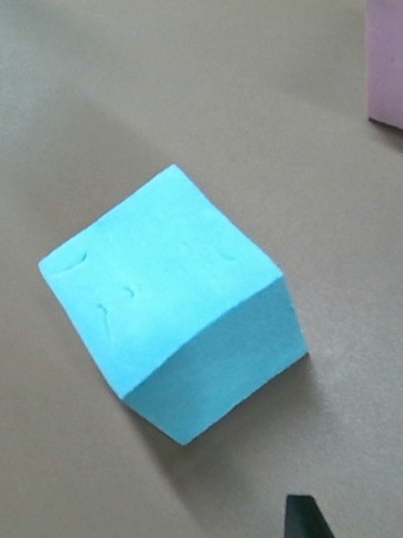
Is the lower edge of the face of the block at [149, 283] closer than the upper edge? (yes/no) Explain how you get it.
Normal (right, down, forward): (-0.26, -0.51, -0.82)
Result: yes
